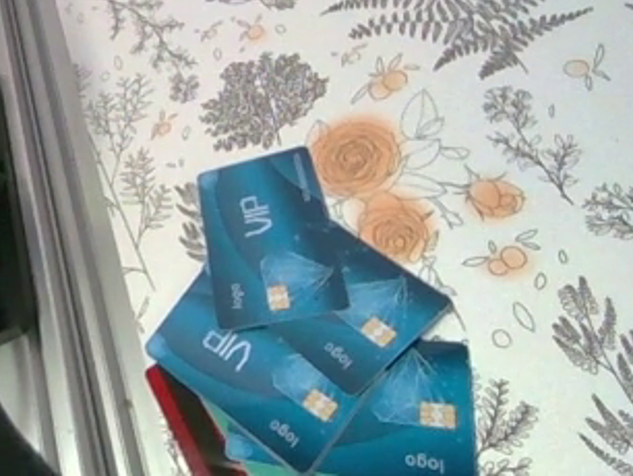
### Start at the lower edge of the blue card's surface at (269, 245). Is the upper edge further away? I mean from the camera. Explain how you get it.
Normal (right, down, forward): [-0.30, -0.50, -0.81]
Result: Yes

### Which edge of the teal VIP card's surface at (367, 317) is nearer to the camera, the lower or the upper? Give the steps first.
Normal (right, down, forward): [-0.28, -0.50, -0.82]
Result: Lower

